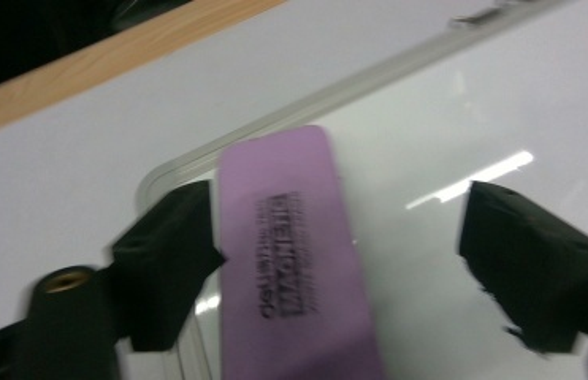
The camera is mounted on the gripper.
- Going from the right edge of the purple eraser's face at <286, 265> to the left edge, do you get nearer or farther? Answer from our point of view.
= farther
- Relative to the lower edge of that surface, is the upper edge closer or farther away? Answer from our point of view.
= farther away
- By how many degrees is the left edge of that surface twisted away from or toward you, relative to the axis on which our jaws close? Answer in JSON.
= {"direction": "away", "degrees": 9}
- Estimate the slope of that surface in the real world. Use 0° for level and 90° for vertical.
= 5°
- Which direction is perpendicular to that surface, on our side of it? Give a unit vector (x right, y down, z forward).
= x=-0.19, y=-0.50, z=-0.85
